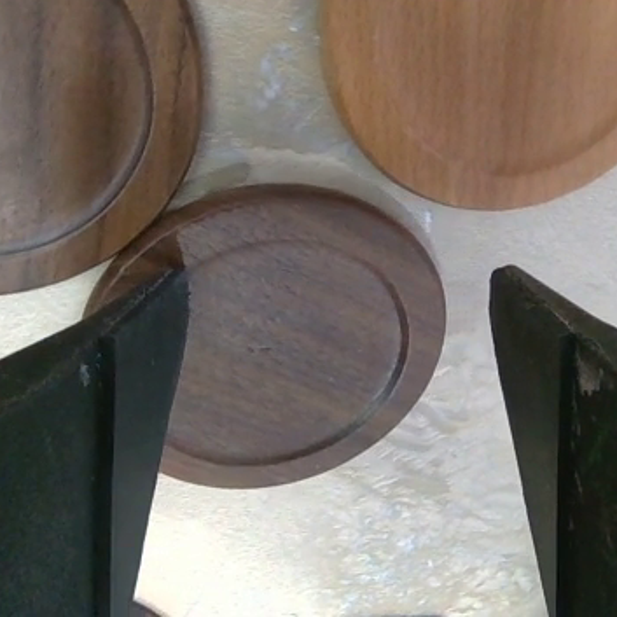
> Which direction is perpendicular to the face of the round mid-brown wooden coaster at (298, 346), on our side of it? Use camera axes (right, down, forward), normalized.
x=0.16, y=0.58, z=-0.80
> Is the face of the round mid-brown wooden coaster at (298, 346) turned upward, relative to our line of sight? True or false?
false
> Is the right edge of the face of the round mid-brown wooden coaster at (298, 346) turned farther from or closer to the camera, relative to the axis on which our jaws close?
farther
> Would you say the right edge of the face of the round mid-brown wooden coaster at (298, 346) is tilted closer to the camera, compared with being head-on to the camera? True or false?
false
